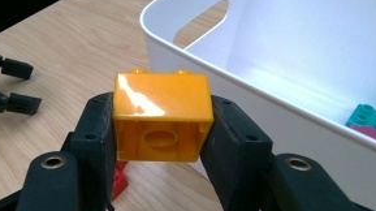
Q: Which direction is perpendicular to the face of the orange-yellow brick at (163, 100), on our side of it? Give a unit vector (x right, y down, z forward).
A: [0.10, -0.57, -0.82]
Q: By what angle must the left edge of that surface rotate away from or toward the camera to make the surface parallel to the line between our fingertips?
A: Turn it 3 degrees toward the camera
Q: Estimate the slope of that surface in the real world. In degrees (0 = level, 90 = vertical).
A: 11 degrees
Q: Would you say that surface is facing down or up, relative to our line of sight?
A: Up
